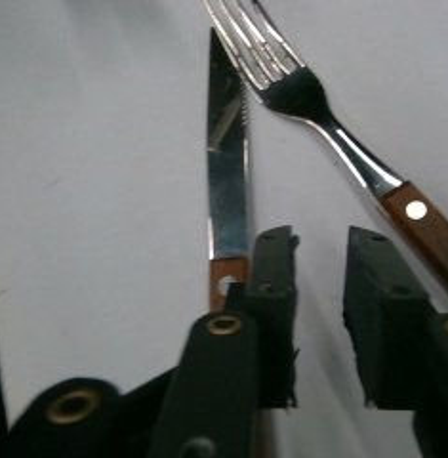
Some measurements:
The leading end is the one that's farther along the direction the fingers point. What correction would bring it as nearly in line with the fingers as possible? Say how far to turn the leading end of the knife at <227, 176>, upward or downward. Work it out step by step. Ends: upper <224, 31>; lower <230, 309>
Axis, lower to upper (right, down, forward): (-0.02, -0.94, 0.35)
Fingers: (0.12, -0.31, 0.94)
Result: turn it down by 52 degrees
